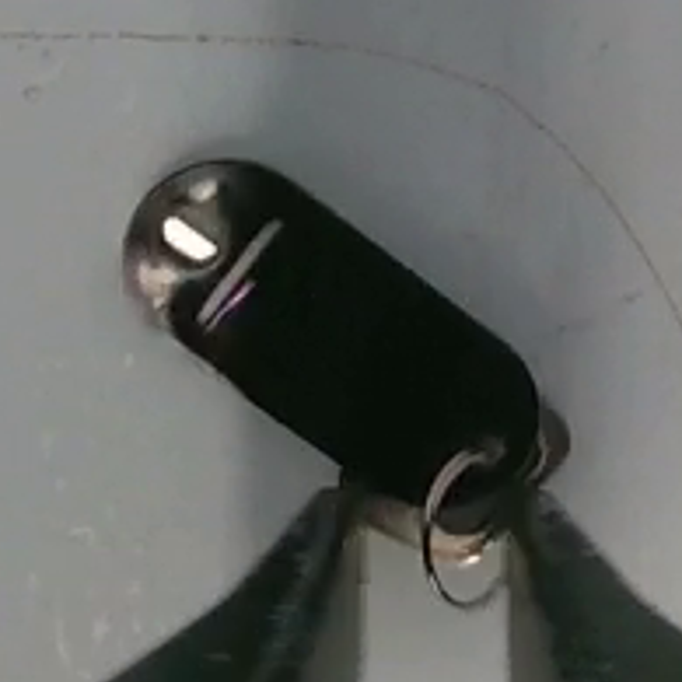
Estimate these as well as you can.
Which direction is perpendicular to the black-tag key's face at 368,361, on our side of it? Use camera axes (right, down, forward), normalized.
x=-0.01, y=0.29, z=-0.96

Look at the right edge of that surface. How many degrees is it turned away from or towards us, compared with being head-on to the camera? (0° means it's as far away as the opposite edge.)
Away by 1 degree

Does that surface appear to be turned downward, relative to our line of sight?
Yes

